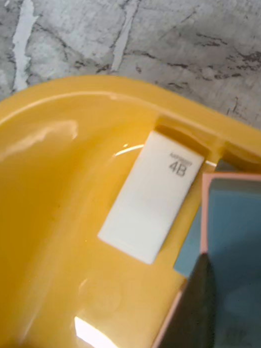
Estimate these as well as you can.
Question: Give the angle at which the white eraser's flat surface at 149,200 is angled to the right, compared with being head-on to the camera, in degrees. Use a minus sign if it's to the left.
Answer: -17

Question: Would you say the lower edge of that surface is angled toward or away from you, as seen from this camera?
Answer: Away.

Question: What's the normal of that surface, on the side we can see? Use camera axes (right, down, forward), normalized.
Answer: (-0.34, 0.09, -0.94)

